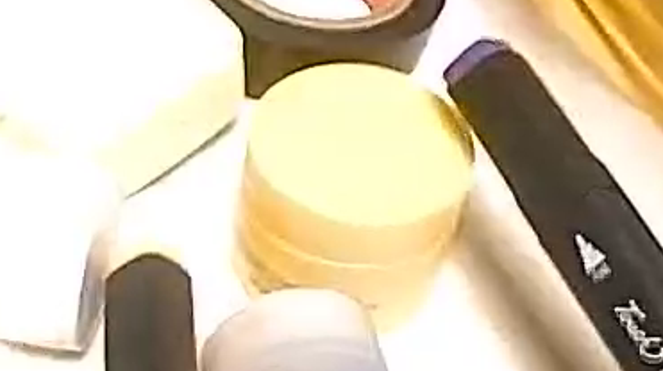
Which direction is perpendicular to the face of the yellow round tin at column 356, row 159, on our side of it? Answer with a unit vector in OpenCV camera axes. (0.17, -0.66, -0.73)
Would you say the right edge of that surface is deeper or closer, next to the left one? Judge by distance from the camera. deeper
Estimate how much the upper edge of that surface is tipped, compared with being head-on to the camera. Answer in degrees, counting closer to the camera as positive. -44
